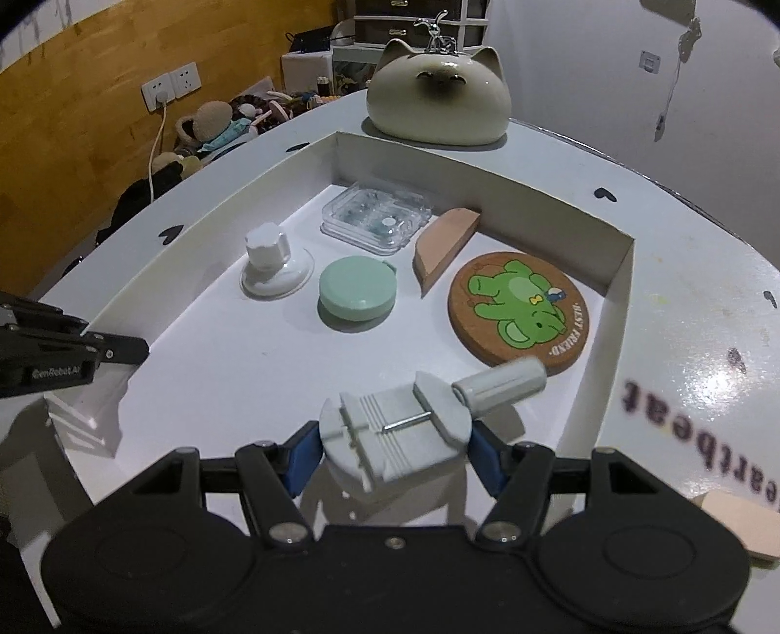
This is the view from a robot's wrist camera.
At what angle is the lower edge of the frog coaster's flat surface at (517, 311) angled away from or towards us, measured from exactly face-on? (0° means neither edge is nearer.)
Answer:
40 deg towards
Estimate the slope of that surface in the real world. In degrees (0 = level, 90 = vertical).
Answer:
0 deg
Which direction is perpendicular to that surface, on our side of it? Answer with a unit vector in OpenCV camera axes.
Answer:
(-0.01, -0.60, -0.80)
